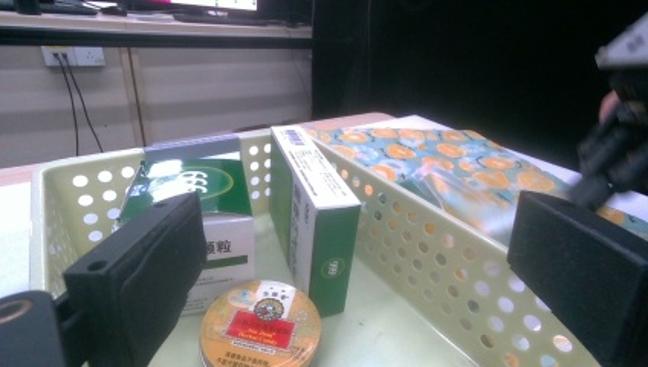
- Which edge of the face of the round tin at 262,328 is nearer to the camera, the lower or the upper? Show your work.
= Normal (right, down, forward): [0.09, -0.87, -0.49]
Result: the lower edge
